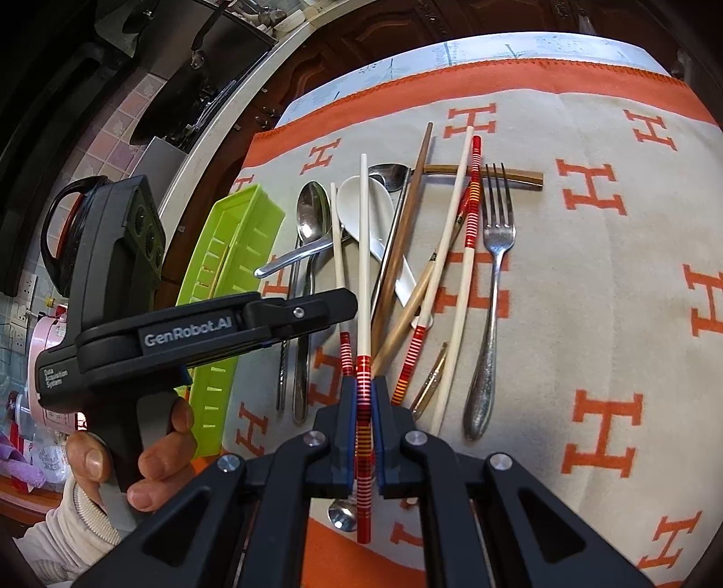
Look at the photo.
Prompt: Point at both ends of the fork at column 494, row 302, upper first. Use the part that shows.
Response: column 495, row 163 and column 470, row 440

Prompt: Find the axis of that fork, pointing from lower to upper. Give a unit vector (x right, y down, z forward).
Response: [0.20, -0.95, 0.23]

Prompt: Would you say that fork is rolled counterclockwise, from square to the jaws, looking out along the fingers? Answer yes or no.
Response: No

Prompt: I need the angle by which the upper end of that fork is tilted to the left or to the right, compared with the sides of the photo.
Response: Right by 5 degrees

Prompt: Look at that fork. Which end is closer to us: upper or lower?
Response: Lower

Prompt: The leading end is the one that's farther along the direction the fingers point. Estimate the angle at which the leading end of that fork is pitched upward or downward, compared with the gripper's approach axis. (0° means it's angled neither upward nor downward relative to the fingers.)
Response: Up by 65 degrees

